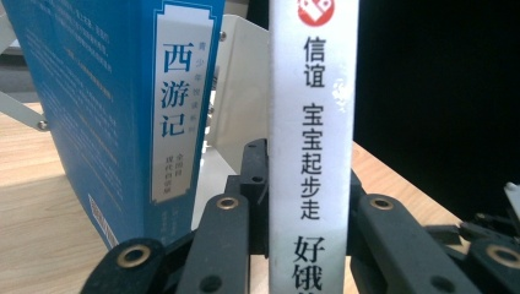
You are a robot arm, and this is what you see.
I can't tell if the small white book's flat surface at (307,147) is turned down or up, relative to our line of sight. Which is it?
Down
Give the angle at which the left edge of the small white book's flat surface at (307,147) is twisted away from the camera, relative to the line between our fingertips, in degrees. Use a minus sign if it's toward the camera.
3
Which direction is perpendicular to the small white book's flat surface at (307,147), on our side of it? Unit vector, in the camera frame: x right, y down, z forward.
x=-0.06, y=0.19, z=-0.98
